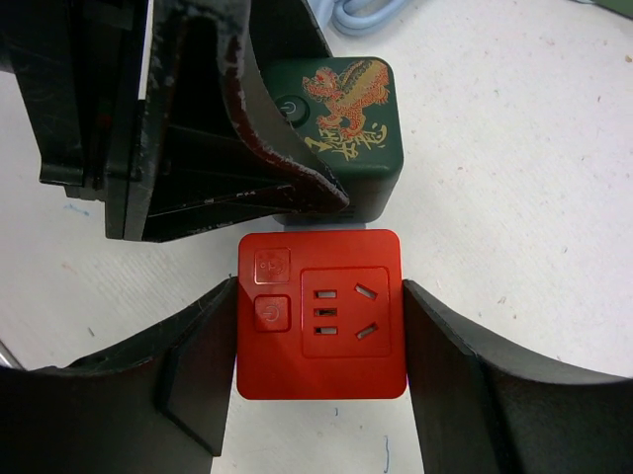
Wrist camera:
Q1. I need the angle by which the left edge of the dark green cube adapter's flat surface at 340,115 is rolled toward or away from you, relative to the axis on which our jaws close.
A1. 1 degree toward

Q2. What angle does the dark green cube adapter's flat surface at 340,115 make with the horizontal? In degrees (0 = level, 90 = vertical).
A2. 12 degrees

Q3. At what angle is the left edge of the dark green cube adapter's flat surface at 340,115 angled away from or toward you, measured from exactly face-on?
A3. 4 degrees toward

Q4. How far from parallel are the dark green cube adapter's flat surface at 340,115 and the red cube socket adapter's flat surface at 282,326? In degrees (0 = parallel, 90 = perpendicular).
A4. 7 degrees

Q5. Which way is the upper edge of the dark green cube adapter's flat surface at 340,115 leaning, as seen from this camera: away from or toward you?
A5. away

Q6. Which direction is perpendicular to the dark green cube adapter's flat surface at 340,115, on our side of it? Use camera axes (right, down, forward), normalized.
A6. (0.00, -0.30, -0.95)

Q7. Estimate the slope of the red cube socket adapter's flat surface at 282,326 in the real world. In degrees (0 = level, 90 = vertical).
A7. 11 degrees

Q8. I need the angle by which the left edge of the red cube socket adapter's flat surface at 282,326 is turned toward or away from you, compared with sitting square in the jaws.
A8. 2 degrees away

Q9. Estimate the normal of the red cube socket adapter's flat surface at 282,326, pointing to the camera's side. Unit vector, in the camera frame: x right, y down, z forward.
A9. (-0.05, -0.20, -0.98)

